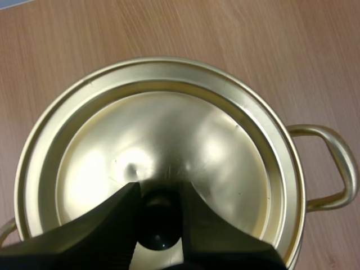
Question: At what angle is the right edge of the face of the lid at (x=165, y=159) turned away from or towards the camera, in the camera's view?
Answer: towards by 5°

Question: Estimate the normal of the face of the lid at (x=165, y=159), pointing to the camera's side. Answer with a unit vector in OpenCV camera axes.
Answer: (-0.02, -0.01, -1.00)

